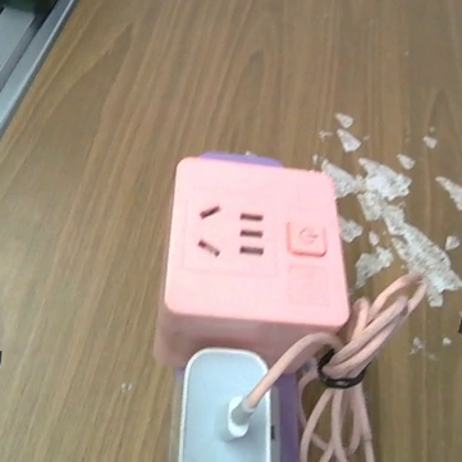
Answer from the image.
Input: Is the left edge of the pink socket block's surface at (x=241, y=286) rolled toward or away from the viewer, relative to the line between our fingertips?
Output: toward
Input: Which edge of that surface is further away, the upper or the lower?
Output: upper
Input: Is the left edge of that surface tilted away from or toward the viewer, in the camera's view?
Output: toward
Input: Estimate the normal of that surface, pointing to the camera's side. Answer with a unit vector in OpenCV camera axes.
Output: (0.17, -0.45, -0.88)
